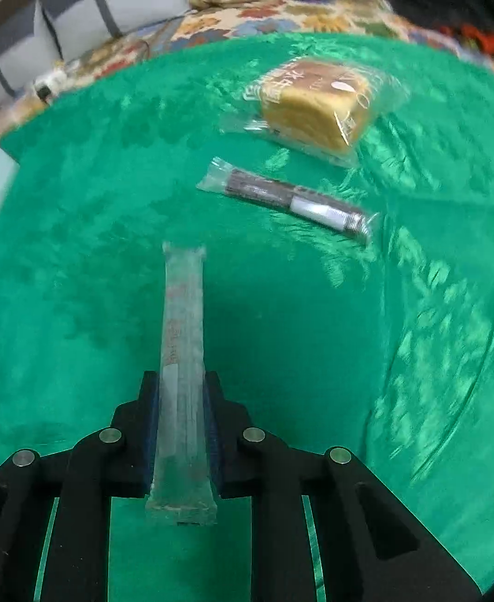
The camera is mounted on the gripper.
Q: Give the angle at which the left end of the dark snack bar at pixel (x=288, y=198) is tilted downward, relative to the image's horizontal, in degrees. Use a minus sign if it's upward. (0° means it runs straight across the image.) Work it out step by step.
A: Ends: left (x=200, y=173); right (x=372, y=231)
Result: -19
